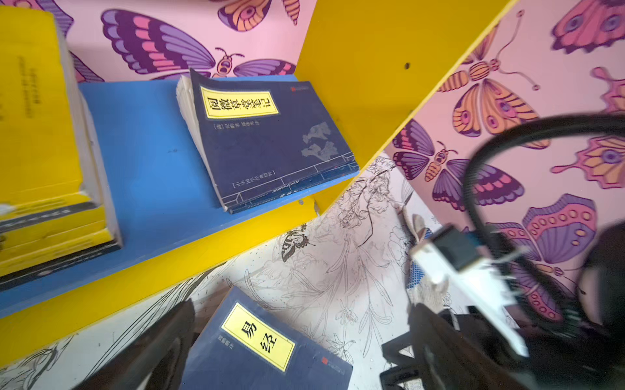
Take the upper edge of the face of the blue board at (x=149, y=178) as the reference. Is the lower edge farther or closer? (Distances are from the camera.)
closer
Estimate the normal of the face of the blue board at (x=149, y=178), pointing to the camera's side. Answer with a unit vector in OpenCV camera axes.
[0.37, -0.49, -0.79]
